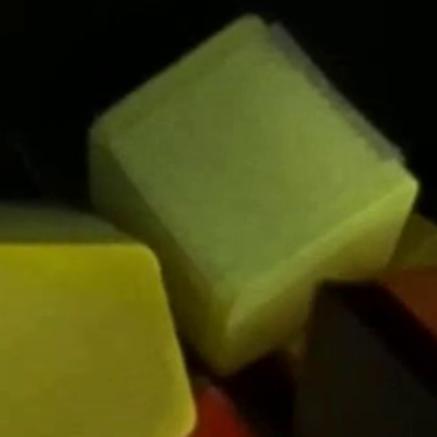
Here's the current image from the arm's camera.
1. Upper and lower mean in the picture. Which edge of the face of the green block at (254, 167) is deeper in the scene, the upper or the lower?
Upper
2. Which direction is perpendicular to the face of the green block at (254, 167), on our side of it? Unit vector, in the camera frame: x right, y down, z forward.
[0.08, -0.28, -0.96]
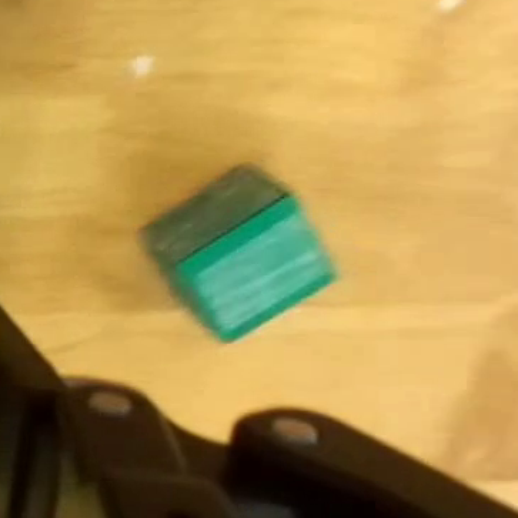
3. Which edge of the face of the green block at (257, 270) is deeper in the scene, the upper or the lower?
Lower
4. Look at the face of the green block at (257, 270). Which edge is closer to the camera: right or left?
Left
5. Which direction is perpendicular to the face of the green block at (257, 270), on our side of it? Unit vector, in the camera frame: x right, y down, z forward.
[0.48, 0.38, -0.79]
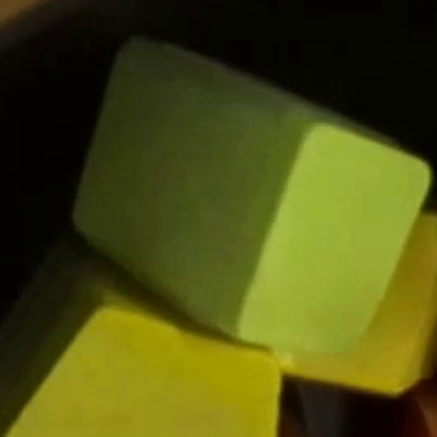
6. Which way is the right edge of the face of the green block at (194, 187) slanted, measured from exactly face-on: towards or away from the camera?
Towards
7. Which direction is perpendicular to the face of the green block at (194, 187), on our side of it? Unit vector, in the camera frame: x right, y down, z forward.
[-0.65, -0.06, -0.76]
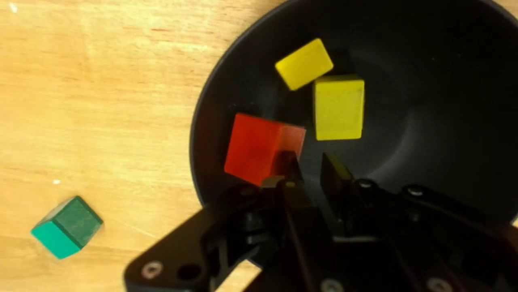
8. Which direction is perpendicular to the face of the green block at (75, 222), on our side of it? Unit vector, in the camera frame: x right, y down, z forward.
[0.87, -0.43, -0.25]
